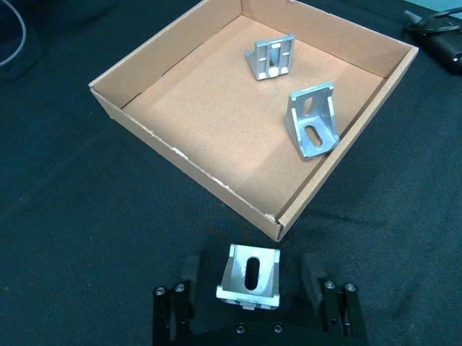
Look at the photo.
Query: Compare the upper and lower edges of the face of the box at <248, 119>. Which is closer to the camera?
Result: Lower.
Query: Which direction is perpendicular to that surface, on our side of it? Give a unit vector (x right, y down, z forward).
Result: (-0.06, -0.47, -0.88)
